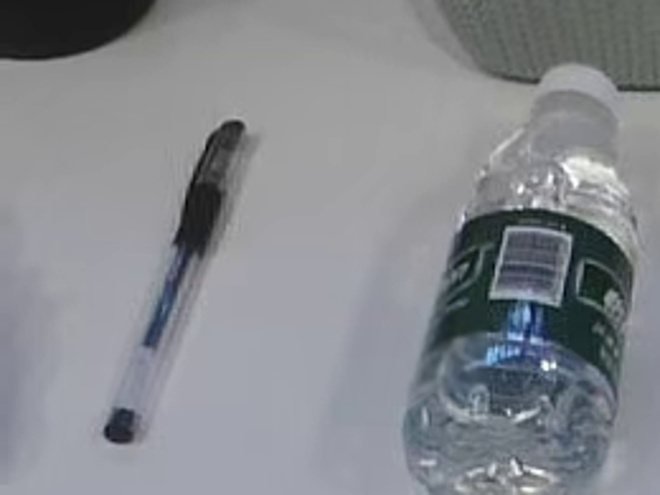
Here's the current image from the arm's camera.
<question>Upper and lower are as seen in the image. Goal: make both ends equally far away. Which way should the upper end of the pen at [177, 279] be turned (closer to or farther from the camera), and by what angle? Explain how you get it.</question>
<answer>Ends: upper [232, 118]; lower [120, 443]
Axis, lower to upper (right, down, forward): [0.20, -0.76, 0.62]
Result: turn it 36° closer to the camera</answer>
